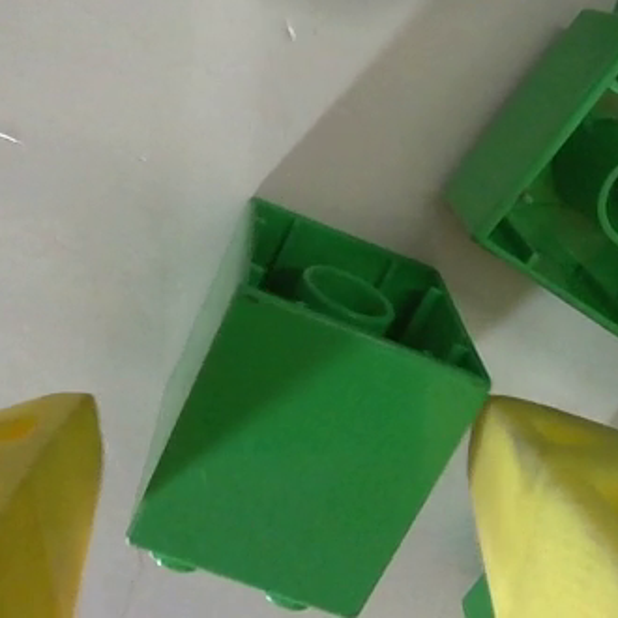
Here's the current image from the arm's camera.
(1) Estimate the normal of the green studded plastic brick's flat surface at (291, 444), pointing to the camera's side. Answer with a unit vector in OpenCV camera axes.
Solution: x=-0.01, y=0.45, z=-0.89
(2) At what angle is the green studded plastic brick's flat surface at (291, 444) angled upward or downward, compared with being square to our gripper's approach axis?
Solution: up by 11°
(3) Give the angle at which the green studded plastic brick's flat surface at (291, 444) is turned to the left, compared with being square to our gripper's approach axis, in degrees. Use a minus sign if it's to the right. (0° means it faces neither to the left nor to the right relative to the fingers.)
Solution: 2
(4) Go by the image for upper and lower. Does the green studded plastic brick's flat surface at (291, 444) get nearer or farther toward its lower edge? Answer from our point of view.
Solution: farther
